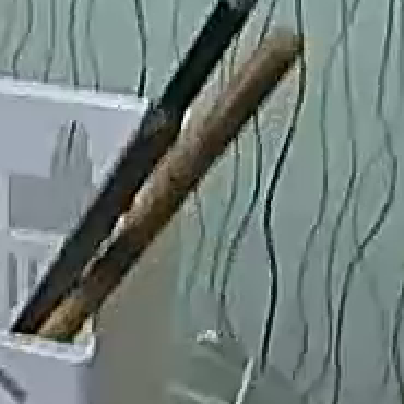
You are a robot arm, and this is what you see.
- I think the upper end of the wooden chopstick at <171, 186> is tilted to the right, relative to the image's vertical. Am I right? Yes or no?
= Yes
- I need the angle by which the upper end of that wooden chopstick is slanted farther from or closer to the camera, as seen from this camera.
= Closer by 42°
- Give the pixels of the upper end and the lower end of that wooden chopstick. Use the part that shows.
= <289, 29> and <52, 342>
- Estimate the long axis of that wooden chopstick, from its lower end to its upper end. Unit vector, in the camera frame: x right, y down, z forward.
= [0.47, -0.59, -0.65]
